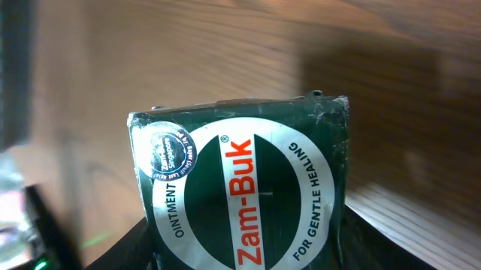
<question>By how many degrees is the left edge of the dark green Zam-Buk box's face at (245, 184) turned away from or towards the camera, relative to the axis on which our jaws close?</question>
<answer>1 degree towards the camera</answer>
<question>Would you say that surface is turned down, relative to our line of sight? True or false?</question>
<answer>True</answer>
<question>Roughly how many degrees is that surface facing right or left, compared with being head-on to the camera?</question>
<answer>2 degrees right</answer>
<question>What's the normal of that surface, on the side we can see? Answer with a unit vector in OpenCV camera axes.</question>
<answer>x=0.02, y=0.17, z=-0.99</answer>
